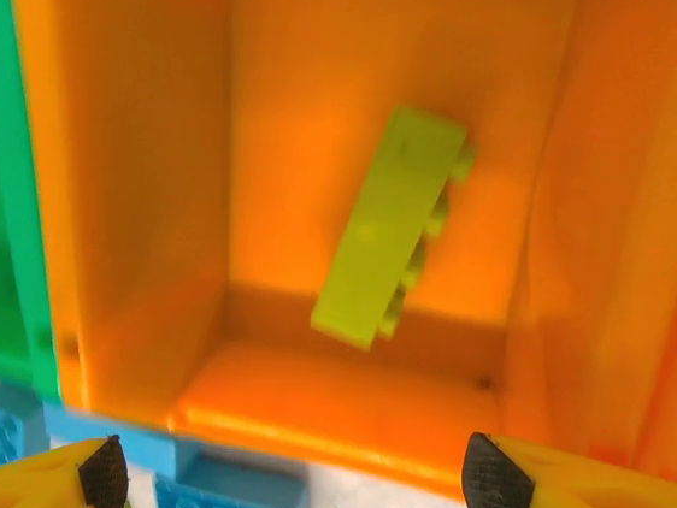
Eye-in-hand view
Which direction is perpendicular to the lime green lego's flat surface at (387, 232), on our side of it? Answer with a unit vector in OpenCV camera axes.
[-0.19, 0.20, -0.96]
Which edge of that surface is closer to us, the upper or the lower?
upper
